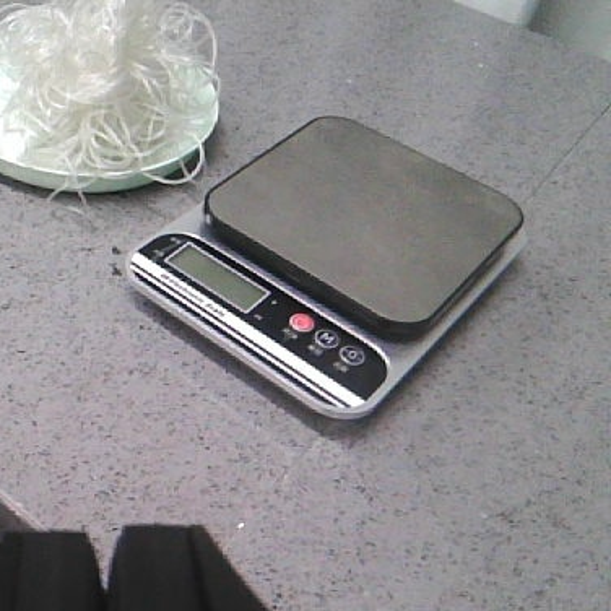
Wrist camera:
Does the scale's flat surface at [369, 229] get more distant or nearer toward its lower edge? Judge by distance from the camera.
nearer
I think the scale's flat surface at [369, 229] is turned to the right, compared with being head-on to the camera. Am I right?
yes
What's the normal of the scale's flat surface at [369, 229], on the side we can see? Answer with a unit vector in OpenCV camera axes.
x=0.26, y=-0.69, z=-0.67
